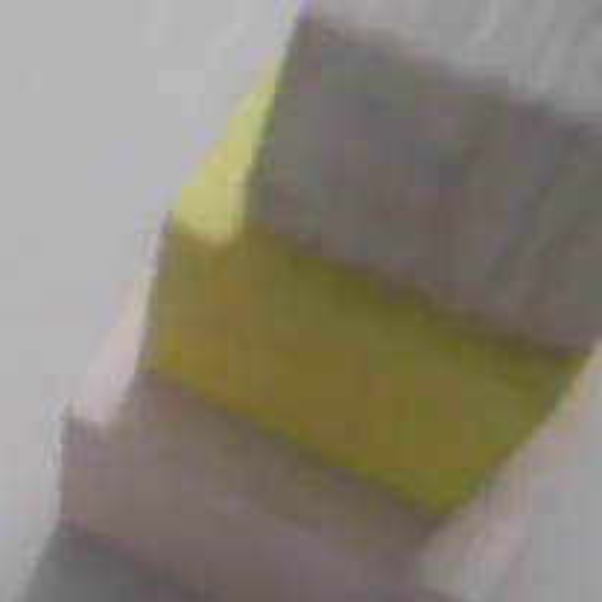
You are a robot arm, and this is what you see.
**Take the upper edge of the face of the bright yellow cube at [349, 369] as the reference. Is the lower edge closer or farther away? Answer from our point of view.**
Farther away.

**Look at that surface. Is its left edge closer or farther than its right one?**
Farther.

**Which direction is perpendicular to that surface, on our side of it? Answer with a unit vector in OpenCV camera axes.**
[-0.40, 0.79, -0.46]

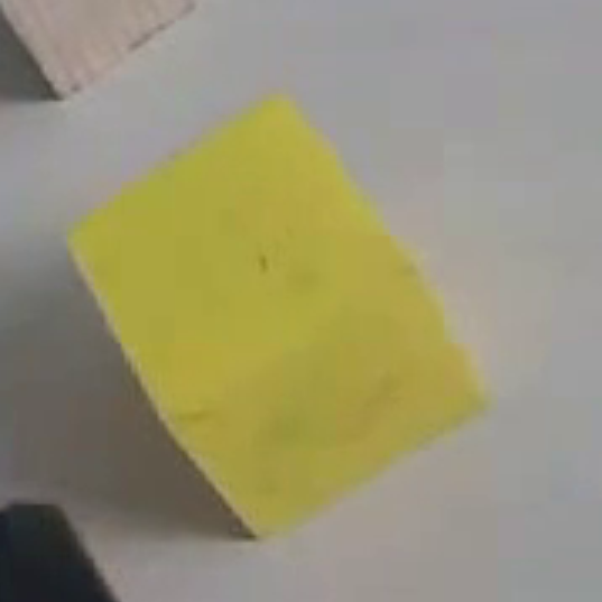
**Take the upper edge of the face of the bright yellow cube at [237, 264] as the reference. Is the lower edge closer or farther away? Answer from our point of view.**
Closer.

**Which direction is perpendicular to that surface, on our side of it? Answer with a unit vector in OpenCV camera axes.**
[-0.28, -0.48, -0.83]

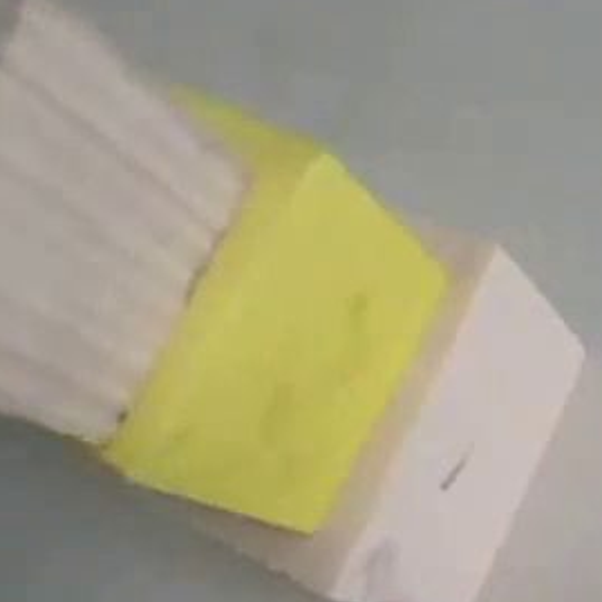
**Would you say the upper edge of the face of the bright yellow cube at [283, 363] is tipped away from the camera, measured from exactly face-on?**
No.

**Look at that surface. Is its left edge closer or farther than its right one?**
Closer.

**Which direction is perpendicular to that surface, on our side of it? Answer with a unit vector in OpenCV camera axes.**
[0.73, 0.34, -0.59]

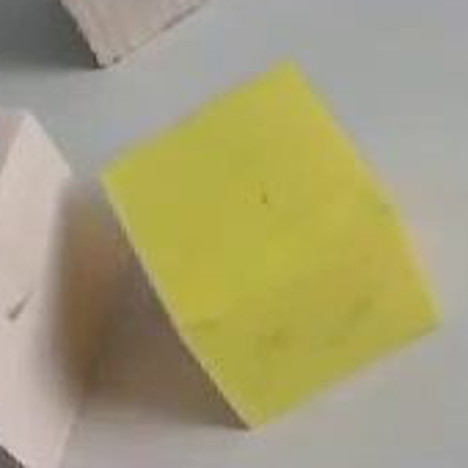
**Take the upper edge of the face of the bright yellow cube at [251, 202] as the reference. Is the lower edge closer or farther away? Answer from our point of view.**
Closer.

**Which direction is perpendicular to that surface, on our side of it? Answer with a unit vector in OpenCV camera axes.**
[-0.29, -0.52, -0.80]

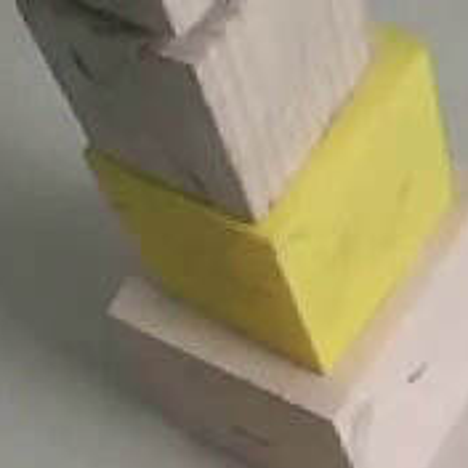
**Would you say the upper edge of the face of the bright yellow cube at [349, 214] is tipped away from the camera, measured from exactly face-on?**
No.

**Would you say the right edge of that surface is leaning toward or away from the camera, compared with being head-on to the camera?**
Away from the camera.

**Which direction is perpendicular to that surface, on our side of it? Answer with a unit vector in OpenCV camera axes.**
[0.76, 0.36, -0.54]

